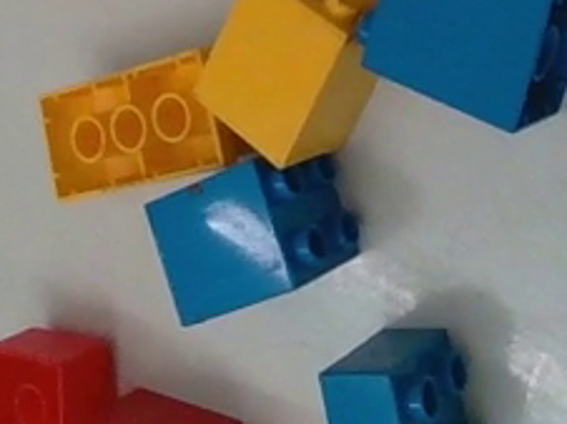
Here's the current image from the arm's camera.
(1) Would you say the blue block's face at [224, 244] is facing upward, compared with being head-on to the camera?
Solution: No.
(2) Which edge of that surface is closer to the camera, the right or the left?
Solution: Right.
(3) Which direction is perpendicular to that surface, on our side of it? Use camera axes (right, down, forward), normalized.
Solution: x=-0.55, y=0.21, z=-0.81
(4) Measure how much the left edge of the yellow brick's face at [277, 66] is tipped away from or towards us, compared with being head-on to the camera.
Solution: Away by 33 deg.
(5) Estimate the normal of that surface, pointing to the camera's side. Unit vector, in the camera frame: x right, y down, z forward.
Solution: x=-0.53, y=0.20, z=-0.82
